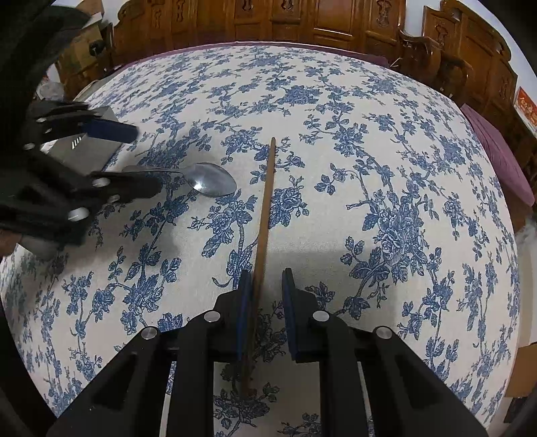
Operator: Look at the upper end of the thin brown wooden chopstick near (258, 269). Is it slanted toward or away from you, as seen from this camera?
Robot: away from me
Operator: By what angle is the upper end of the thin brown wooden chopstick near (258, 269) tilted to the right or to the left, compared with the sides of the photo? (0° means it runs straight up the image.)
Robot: to the right by 7°
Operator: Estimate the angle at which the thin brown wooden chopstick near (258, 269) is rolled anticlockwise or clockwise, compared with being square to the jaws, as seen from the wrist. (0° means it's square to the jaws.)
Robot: clockwise by 8°
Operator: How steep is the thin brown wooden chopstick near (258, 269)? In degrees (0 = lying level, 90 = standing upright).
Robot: 0°
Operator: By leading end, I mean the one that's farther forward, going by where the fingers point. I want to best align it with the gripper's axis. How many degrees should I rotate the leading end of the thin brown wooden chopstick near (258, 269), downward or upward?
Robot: turn it downward by 49°
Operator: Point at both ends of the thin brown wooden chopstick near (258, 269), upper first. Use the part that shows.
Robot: (275, 137) and (243, 398)
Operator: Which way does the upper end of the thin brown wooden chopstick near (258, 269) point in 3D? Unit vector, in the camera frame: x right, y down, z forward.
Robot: (0.10, -0.87, 0.48)
